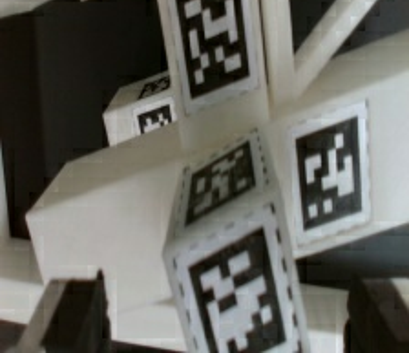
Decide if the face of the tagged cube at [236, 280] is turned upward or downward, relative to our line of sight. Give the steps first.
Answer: Normal (right, down, forward): x=-0.05, y=0.38, z=-0.92
Result: Downward.
